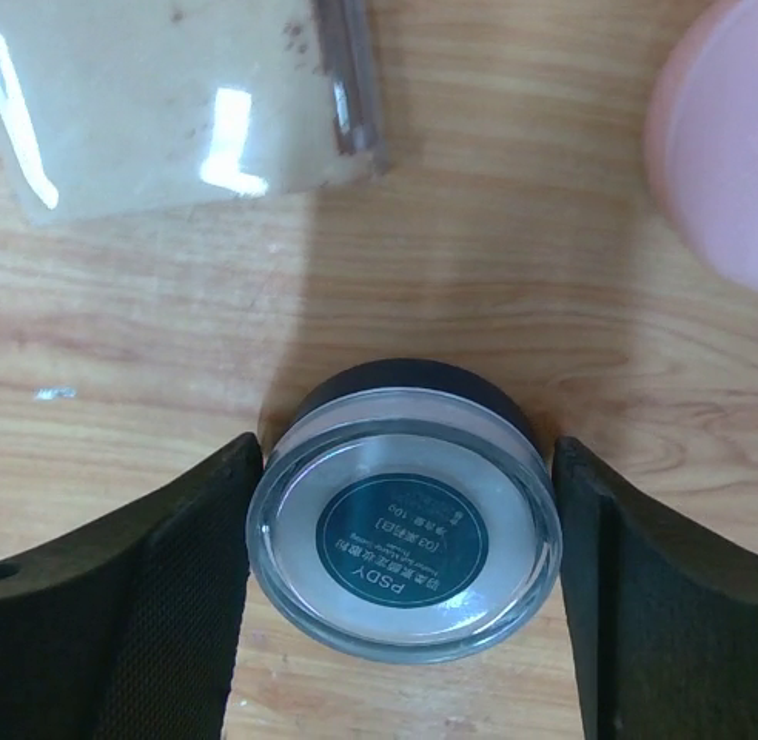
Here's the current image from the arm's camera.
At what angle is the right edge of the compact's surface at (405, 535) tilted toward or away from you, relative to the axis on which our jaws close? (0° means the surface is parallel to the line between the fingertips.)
away by 1°
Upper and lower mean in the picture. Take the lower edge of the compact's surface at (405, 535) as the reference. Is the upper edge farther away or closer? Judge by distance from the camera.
closer
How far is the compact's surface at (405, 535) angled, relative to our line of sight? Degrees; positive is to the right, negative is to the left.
-2
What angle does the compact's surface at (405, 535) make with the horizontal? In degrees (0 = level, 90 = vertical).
5°
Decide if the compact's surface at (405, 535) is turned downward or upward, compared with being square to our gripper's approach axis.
up
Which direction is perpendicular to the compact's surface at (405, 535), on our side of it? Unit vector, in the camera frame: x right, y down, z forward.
[-0.07, 0.37, -0.93]
